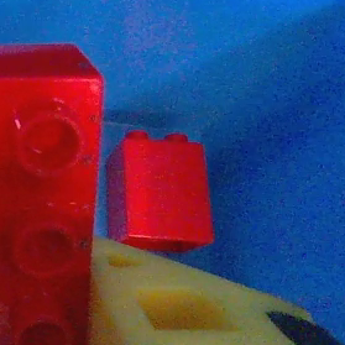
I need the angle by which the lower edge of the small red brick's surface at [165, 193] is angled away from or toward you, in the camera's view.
13° toward
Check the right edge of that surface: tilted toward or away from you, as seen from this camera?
Away
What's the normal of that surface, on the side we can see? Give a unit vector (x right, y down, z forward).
(0.29, -0.26, -0.92)
